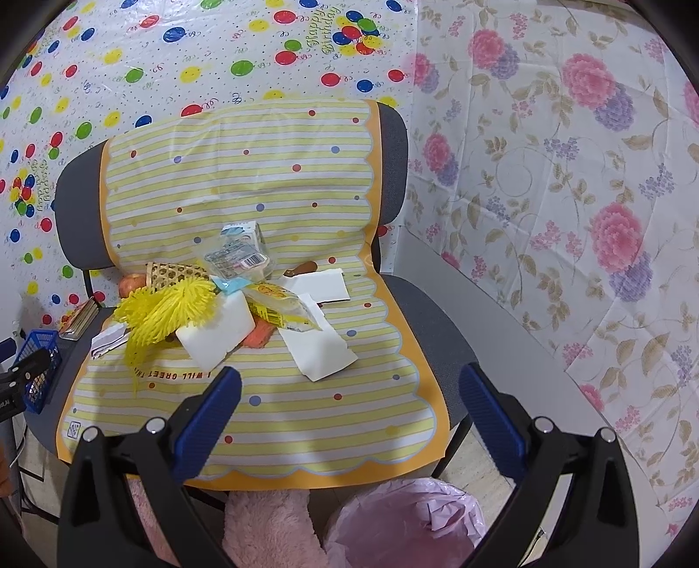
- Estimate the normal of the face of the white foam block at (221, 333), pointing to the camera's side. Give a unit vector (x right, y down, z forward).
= (0.83, 0.27, -0.49)
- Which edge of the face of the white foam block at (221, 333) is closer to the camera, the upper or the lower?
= The upper edge
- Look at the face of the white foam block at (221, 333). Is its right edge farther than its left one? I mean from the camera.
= Yes
